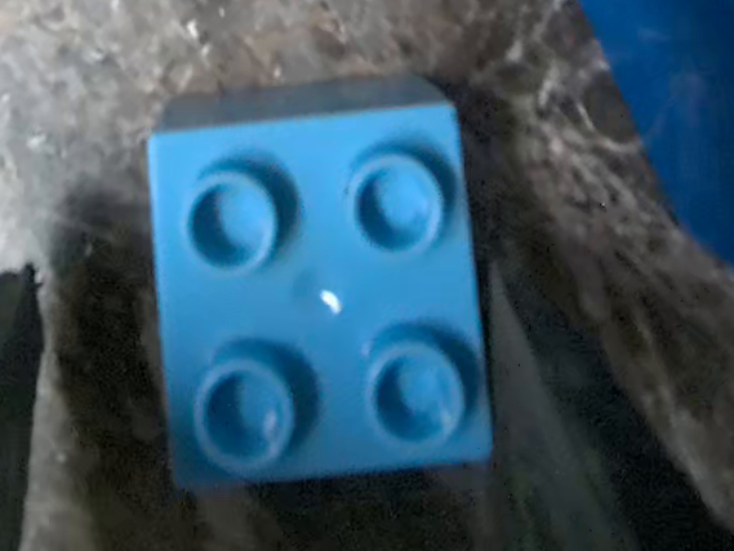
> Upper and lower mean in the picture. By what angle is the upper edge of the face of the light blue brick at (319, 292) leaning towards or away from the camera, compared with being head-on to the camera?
18° towards the camera
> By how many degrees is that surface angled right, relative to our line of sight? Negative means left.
3
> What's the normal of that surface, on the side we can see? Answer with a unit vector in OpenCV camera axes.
(0.11, 0.30, -0.95)
